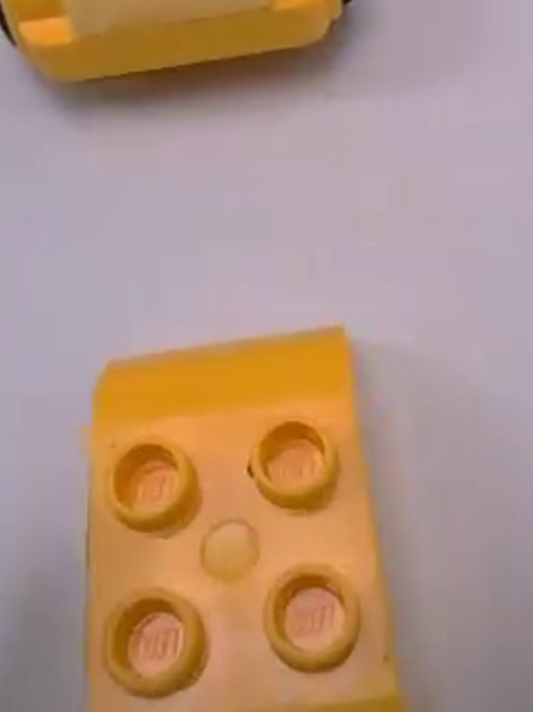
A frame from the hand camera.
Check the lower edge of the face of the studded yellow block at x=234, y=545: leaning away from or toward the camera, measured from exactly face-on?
Toward.
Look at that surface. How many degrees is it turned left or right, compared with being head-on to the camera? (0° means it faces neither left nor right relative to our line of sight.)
8 deg left.
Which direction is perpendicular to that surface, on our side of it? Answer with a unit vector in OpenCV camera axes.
(-0.10, -0.34, -0.94)
